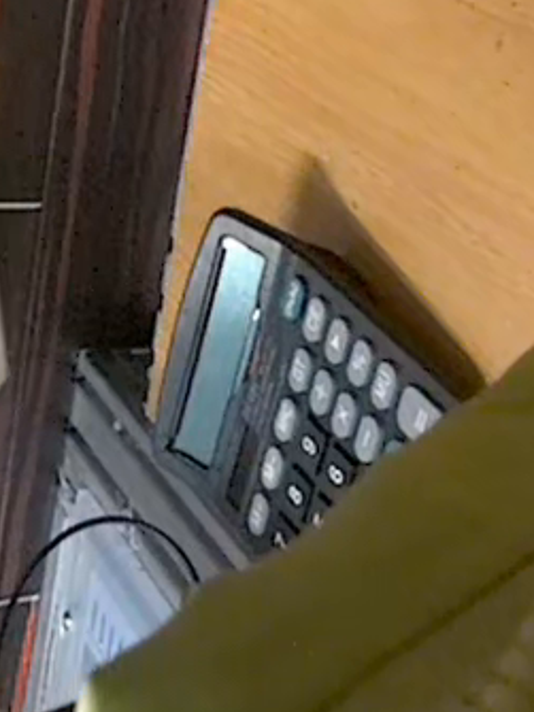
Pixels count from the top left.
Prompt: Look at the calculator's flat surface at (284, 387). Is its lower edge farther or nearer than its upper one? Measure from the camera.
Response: farther

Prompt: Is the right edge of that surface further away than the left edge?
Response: no

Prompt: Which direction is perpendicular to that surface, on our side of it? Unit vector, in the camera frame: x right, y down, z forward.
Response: (-0.80, 0.09, -0.59)

